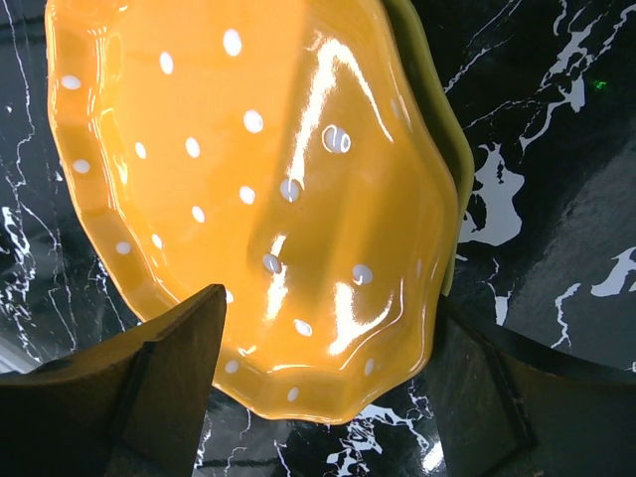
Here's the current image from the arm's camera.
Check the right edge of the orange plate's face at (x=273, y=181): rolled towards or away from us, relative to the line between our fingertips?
towards

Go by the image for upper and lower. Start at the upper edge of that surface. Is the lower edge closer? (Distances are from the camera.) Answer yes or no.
no

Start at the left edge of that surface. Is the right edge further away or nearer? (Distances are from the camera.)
nearer

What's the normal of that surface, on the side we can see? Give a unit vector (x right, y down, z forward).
[-0.53, 0.38, -0.76]

